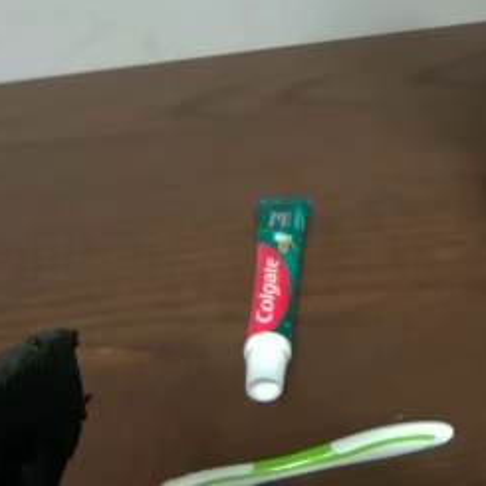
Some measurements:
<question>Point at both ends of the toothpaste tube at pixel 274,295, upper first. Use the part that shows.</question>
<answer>284,197 and 263,401</answer>
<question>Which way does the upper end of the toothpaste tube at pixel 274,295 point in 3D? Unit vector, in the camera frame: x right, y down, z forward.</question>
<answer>[0.10, -0.62, 0.78]</answer>
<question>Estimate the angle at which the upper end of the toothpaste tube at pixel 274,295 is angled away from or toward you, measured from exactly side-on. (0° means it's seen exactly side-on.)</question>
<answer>49 deg away</answer>
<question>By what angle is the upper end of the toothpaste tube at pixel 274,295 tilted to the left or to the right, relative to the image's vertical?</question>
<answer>6 deg right</answer>
